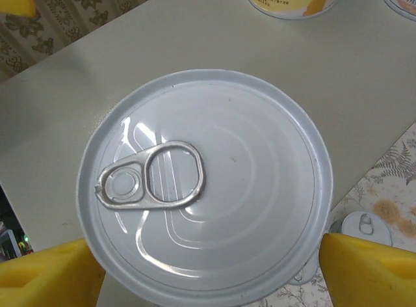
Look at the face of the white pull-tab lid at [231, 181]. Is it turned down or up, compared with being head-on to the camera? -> Up
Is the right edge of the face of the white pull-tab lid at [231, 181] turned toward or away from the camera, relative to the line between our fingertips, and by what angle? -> Toward the camera by 2 degrees
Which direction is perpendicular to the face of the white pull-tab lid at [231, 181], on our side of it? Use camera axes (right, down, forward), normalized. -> [-0.04, -0.32, -0.95]
